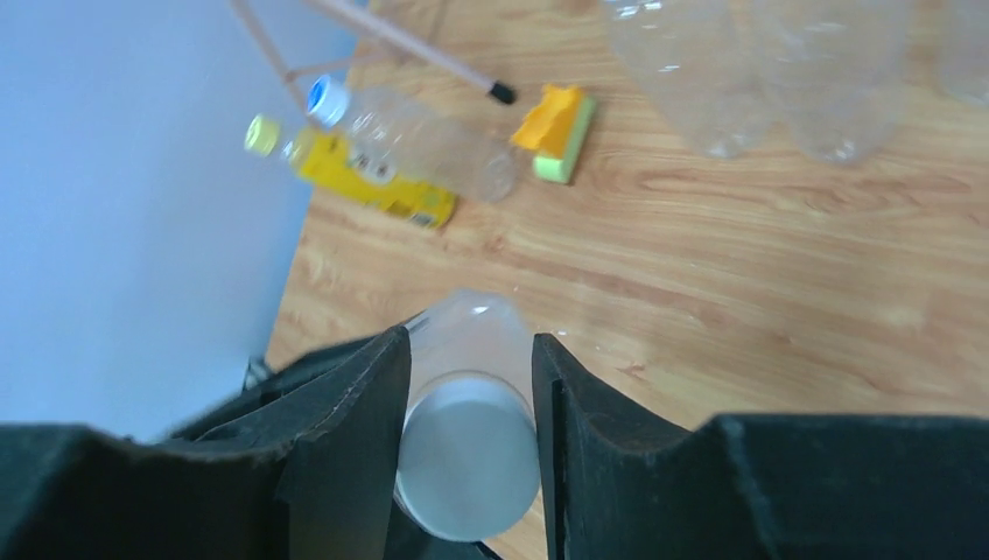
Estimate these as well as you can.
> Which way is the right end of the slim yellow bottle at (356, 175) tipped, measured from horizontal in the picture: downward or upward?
Down.
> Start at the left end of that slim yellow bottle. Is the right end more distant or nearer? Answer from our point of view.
More distant.
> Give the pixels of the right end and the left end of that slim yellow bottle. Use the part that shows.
(451, 216) and (248, 129)
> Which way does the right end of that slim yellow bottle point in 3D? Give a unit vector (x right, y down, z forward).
(0.73, 0.26, 0.63)
